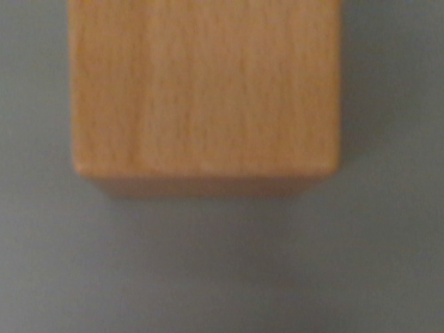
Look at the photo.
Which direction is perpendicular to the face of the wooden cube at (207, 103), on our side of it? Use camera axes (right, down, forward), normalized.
x=0.04, y=-0.10, z=-0.99

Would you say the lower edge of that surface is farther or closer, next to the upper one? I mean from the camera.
Closer

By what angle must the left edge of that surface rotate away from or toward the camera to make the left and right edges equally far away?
Turn it 1° away from the camera

